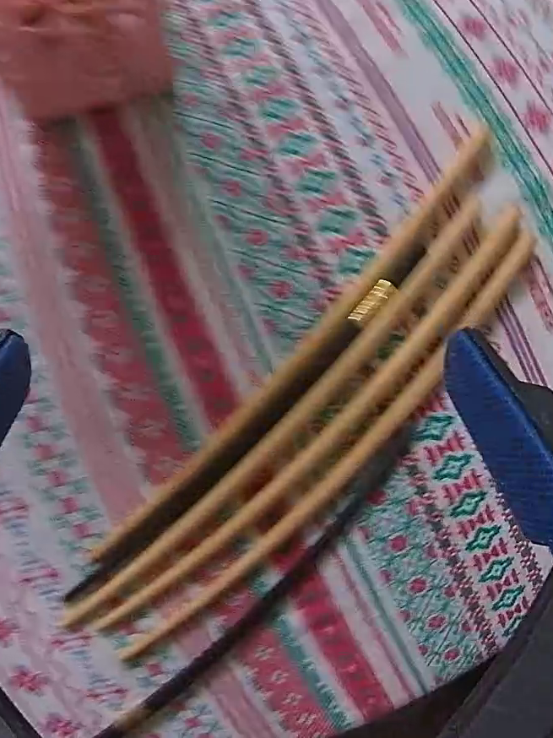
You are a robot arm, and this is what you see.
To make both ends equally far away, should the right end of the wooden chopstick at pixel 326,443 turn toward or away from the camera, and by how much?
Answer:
turn it 2° toward the camera
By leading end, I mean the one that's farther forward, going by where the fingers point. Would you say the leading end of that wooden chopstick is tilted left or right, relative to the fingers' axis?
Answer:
right
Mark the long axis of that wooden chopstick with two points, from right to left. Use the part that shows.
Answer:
521,212 and 94,632
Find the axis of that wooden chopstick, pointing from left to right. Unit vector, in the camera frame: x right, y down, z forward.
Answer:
[0.71, -0.70, 0.06]
